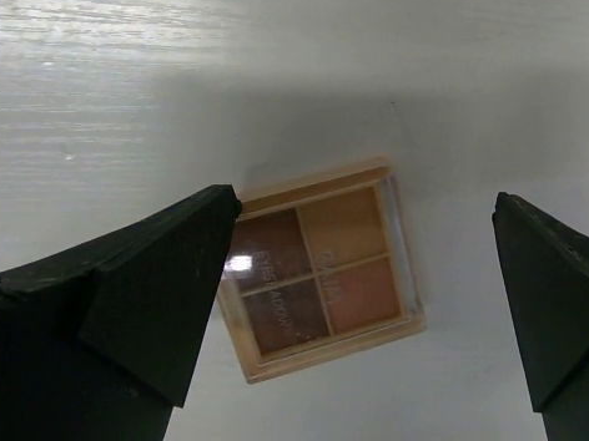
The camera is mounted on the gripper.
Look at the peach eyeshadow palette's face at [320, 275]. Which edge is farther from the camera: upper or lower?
lower
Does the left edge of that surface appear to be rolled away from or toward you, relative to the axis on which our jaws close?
toward
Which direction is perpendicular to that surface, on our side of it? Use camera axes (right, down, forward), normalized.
(-0.01, 0.40, -0.92)
